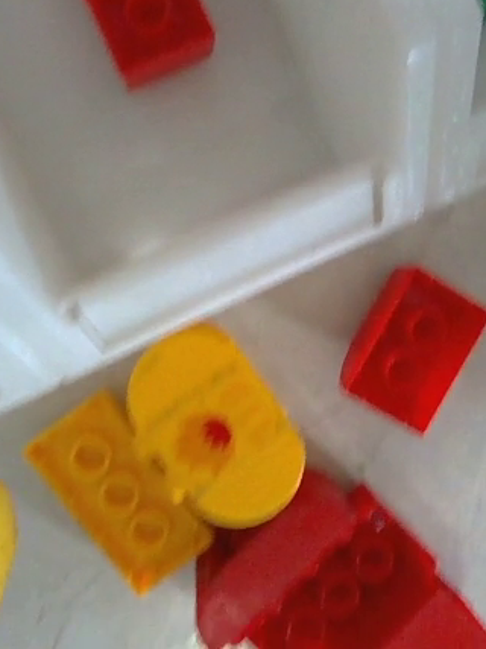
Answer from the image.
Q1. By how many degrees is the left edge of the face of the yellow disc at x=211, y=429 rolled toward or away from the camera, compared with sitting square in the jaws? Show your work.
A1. Normal (right, down, forward): x=0.04, y=0.12, z=-0.99
Line between the fingertips: x=1.00, y=-0.01, z=-0.03
Result: Toward the camera by 4 deg.

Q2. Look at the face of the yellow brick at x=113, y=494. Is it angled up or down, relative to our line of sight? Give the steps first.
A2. Normal (right, down, forward): x=-0.03, y=0.11, z=-0.99
Result: Down.

